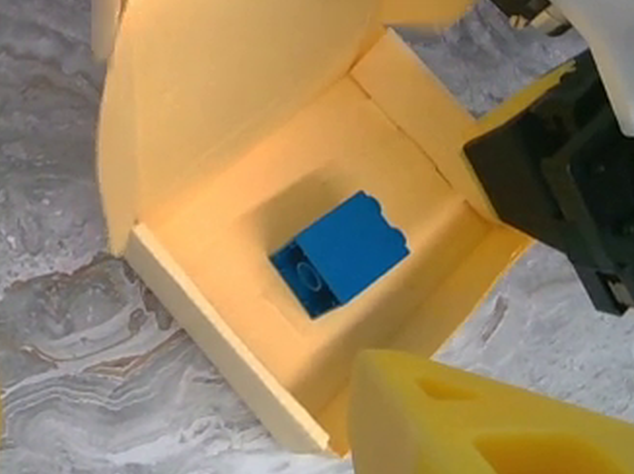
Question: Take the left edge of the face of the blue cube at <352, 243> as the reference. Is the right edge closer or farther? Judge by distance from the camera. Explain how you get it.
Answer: Normal (right, down, forward): [0.32, -0.18, -0.93]
Result: farther

